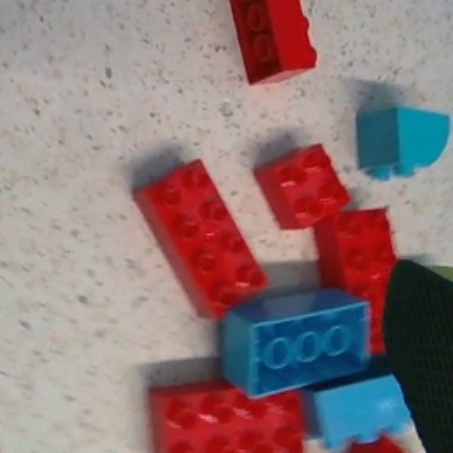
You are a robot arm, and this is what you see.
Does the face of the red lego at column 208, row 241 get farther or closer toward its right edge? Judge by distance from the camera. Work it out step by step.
Normal (right, down, forward): x=0.42, y=0.02, z=-0.91
Result: farther

